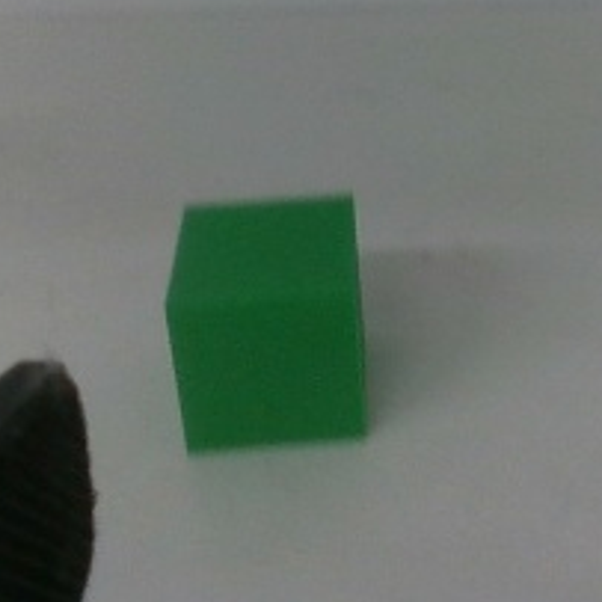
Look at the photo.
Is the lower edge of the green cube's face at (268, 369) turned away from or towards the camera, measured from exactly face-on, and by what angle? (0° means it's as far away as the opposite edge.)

Away from the camera by 36°.

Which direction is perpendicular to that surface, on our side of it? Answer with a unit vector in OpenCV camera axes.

(0.03, 0.55, -0.83)

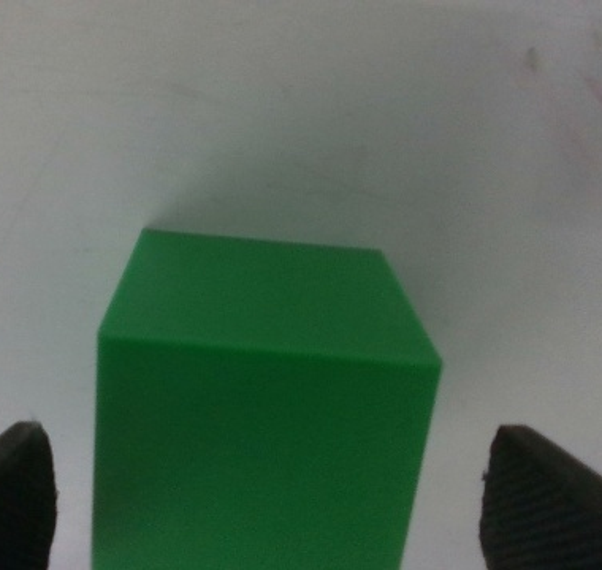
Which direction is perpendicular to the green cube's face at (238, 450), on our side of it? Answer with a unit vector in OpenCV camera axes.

(0.11, 0.35, -0.93)

